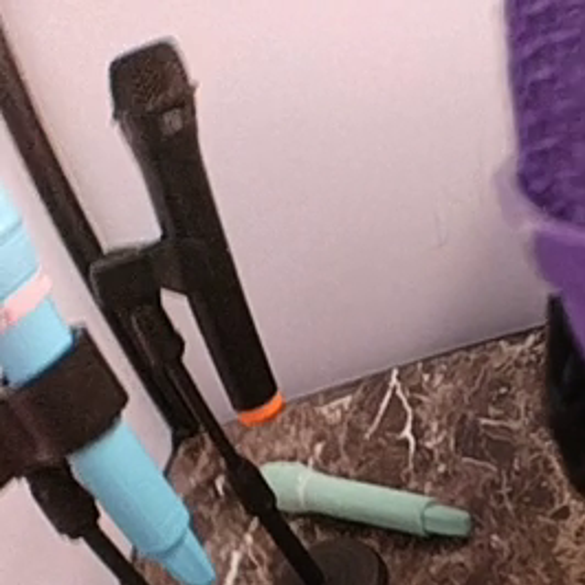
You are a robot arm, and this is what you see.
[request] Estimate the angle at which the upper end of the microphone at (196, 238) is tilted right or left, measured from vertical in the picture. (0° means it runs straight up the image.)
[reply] 20° left
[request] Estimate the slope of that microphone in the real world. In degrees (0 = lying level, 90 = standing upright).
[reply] 83°
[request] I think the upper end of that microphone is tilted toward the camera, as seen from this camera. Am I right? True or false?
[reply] true
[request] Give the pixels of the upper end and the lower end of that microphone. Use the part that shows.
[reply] (137, 49) and (269, 420)
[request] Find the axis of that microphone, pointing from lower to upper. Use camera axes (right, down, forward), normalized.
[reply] x=-0.32, y=-0.87, z=-0.38
